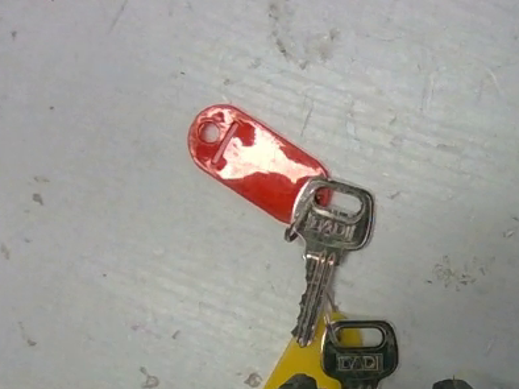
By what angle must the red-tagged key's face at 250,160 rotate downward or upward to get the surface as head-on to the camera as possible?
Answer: turn it down by 5 degrees
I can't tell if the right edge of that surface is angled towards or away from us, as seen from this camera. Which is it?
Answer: towards
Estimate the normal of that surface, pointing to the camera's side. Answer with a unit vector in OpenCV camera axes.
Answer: (-0.31, -0.03, -0.95)
